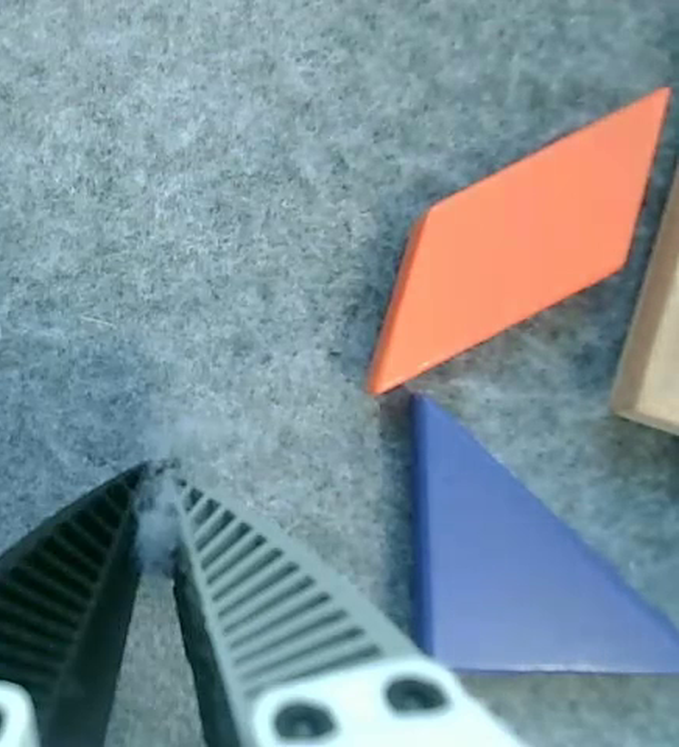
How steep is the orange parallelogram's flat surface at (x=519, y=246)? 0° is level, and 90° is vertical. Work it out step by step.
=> Normal (right, down, forward): (0.20, -0.05, -0.98)
Up: (0.15, -0.07, -0.99)
Result: 3°.
